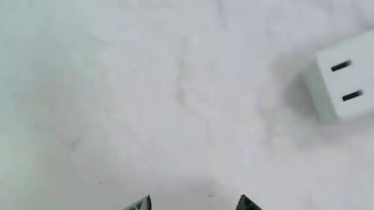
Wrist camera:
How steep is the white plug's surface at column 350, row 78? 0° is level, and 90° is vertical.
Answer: 5 degrees
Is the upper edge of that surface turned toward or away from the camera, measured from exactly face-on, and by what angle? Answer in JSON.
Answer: {"direction": "away", "degrees": 13}
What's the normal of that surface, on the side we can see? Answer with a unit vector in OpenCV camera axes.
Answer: [-0.30, -0.16, -0.94]
